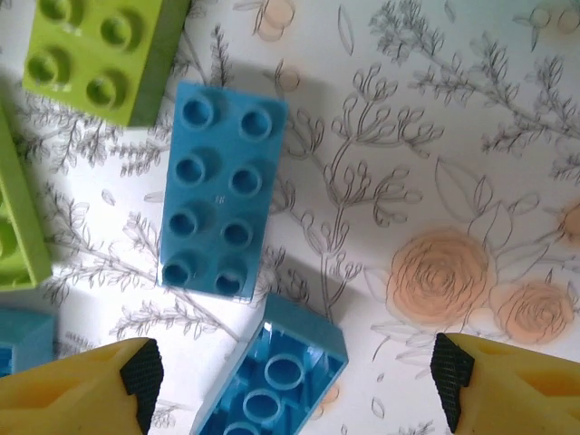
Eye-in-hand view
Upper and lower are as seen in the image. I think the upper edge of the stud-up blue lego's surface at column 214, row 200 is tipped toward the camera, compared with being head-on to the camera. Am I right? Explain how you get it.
Normal (right, down, forward): (0.00, 0.24, -0.97)
Result: yes
